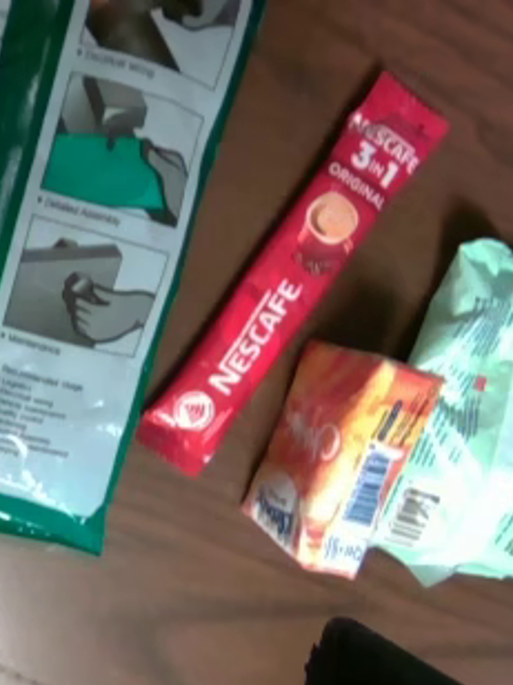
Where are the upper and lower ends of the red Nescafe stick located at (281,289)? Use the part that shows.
(419,89) and (165,458)
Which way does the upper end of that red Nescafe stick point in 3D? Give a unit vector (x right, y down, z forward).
[0.55, -0.83, 0.08]
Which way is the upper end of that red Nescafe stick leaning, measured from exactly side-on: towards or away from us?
Away.
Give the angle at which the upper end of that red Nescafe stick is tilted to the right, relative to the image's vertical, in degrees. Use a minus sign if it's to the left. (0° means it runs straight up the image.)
35
